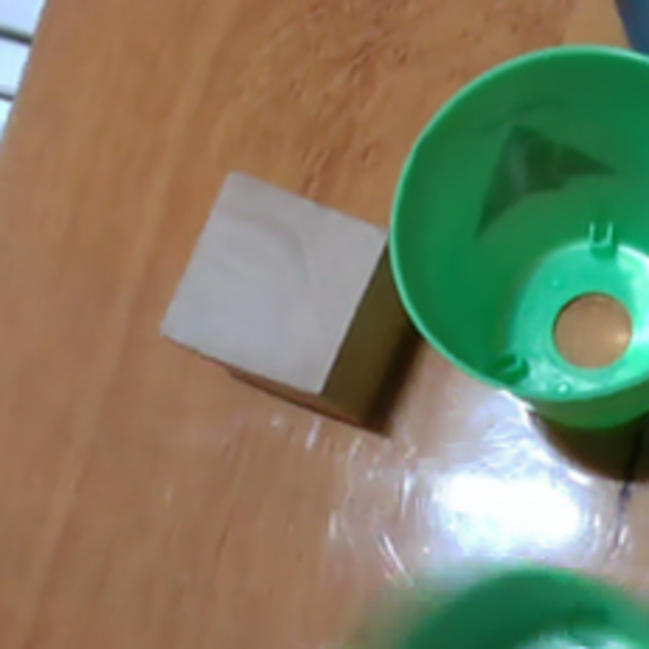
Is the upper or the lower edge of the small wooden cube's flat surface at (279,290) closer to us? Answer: lower
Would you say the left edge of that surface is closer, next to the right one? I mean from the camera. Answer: no
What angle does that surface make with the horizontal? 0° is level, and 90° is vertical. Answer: 1 degree
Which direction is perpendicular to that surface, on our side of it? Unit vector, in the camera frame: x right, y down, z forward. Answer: [-0.27, -0.21, -0.94]
